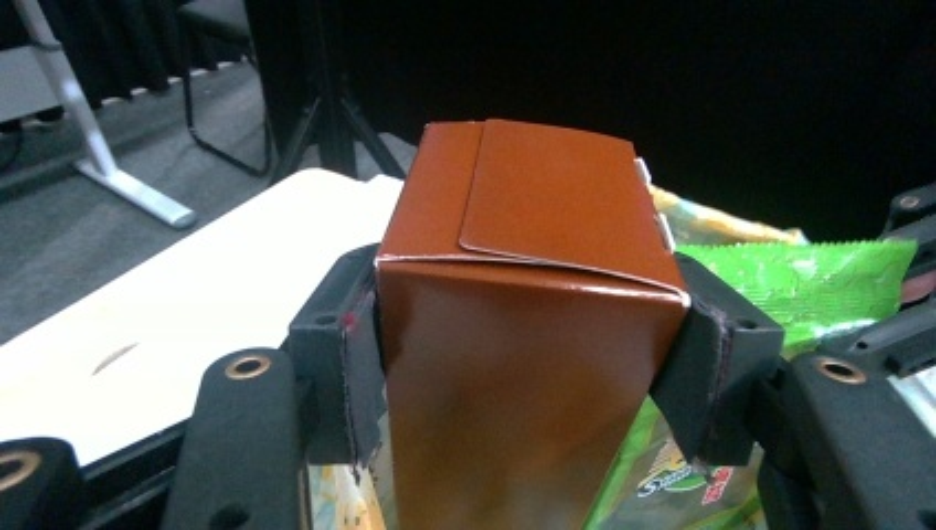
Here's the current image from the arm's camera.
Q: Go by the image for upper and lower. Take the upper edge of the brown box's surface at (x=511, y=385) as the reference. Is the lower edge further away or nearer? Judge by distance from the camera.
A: further away
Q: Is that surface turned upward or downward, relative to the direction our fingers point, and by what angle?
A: down by 16 degrees
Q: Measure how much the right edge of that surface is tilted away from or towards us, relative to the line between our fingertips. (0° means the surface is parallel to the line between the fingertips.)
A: towards by 3 degrees
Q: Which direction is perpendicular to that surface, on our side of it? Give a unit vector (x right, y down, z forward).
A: [-0.06, 0.55, -0.83]
